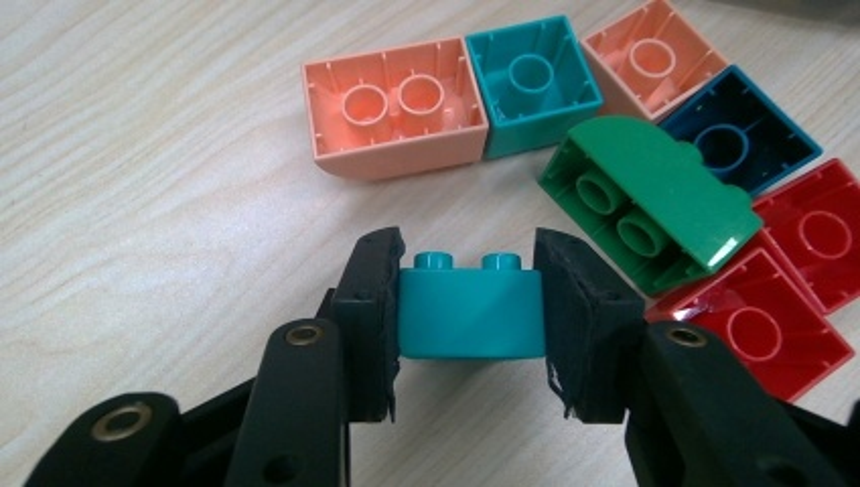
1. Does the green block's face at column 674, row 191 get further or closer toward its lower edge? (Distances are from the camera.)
closer
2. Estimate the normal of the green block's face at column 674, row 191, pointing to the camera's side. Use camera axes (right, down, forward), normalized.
(0.00, -0.29, -0.96)
